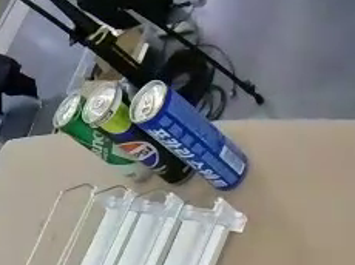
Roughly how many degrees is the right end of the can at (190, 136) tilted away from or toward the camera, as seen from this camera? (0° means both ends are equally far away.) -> away by 31°
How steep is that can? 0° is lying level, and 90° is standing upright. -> 86°
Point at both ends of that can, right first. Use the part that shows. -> (241, 181) and (137, 93)
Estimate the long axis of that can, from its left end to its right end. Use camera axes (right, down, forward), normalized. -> x=0.68, y=0.55, z=0.48
